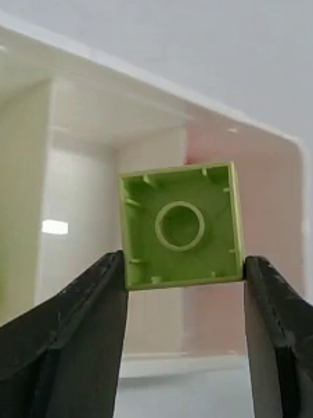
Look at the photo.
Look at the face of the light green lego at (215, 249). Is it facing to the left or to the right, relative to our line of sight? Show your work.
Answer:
Normal (right, down, forward): (-0.26, -0.08, -0.96)
Result: Left.
